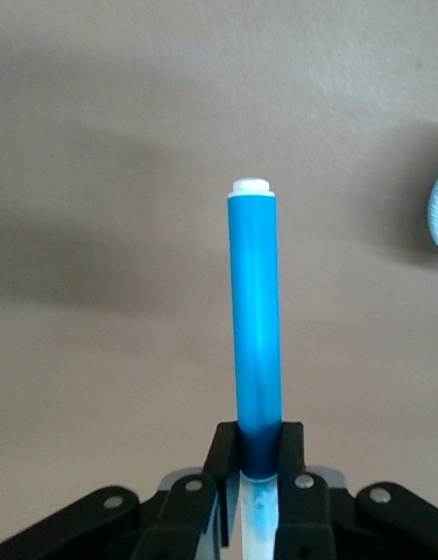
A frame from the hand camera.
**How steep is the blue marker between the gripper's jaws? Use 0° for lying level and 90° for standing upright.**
17 degrees.

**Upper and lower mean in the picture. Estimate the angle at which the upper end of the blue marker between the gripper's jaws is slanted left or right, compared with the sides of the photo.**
Left by 2 degrees.

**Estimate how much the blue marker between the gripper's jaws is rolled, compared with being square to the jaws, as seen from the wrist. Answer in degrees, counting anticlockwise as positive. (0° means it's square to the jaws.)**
1

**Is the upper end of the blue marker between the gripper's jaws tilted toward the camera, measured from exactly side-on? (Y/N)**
Y

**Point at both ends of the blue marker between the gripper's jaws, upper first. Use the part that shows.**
(250, 179) and (263, 559)

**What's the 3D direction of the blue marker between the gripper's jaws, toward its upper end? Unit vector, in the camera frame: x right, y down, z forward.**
[-0.04, -0.99, -0.12]

